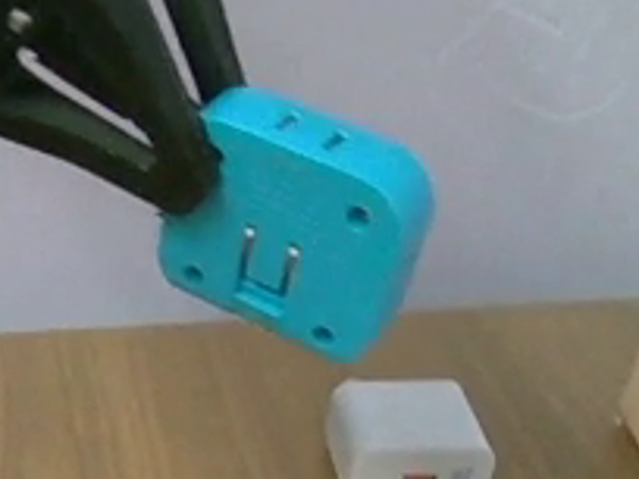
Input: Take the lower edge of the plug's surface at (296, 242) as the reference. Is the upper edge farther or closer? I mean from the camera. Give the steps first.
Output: Normal (right, down, forward): [-0.44, 0.41, -0.80]
Result: Closer
